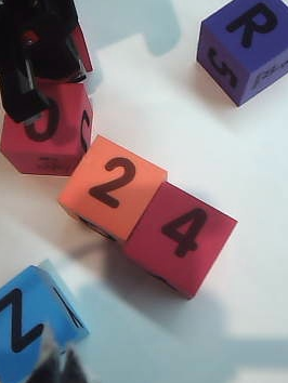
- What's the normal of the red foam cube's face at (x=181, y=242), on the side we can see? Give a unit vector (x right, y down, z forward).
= x=-0.02, y=-0.24, z=-0.97
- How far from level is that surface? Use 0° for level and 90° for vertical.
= 1°
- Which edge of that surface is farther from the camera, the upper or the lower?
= the upper edge
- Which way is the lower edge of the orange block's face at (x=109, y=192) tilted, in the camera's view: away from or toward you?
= toward me
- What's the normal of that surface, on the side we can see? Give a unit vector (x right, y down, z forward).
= x=-0.03, y=-0.26, z=-0.97
